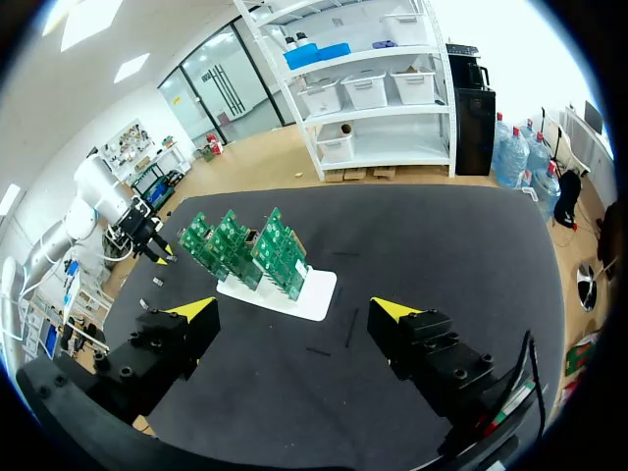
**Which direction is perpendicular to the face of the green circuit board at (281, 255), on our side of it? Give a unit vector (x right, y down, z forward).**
[0.89, 0.08, -0.45]

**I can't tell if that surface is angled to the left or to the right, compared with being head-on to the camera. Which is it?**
to the right

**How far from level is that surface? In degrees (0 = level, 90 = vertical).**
89 degrees

